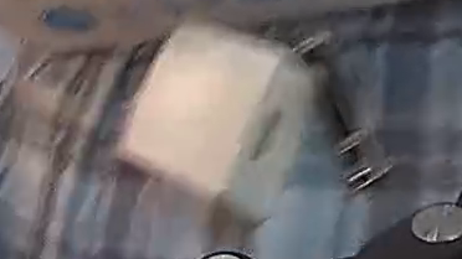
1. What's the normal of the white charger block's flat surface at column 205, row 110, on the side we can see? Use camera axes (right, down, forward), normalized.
[-0.60, -0.37, -0.71]
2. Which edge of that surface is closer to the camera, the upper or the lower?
Lower
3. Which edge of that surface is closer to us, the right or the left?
Right
